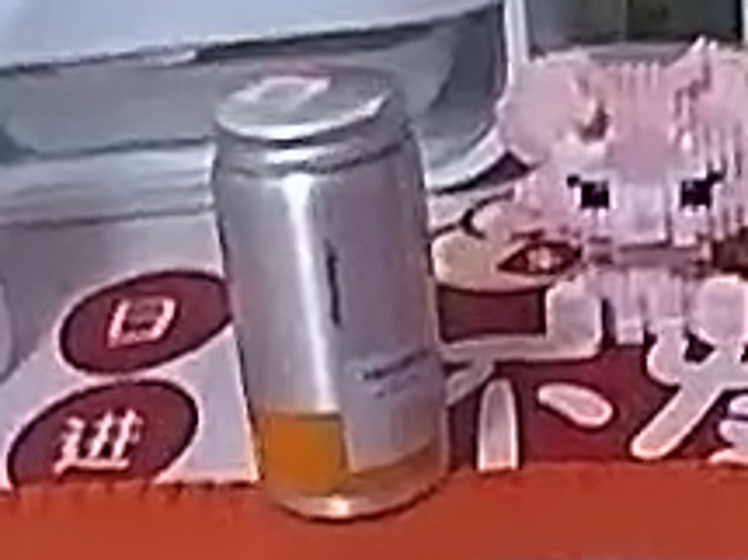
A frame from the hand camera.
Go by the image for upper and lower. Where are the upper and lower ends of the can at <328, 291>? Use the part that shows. <304, 66> and <354, 516>
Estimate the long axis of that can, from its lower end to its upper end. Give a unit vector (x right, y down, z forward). x=-0.10, y=-0.92, z=-0.38
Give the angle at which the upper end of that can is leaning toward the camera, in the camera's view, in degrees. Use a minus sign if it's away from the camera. 22
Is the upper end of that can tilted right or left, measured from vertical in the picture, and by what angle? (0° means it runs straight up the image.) Left by 6°
